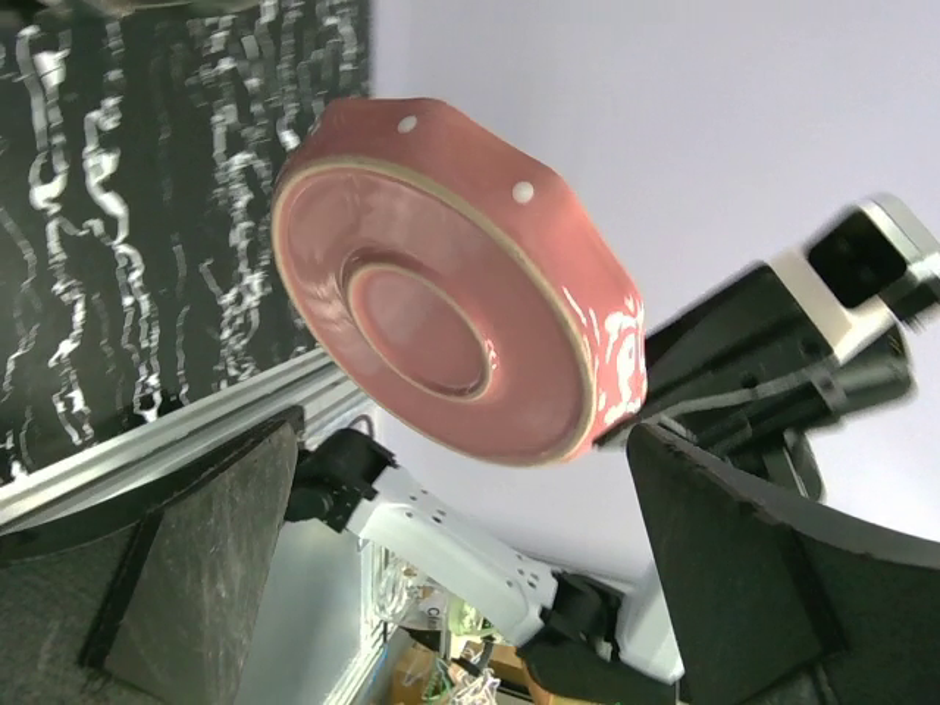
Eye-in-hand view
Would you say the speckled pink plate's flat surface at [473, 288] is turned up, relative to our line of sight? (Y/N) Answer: N
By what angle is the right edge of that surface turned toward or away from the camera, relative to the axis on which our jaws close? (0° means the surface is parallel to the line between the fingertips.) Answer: 31° toward
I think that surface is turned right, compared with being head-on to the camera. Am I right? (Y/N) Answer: N
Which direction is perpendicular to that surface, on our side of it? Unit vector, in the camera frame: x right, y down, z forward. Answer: [-0.53, 0.64, -0.56]
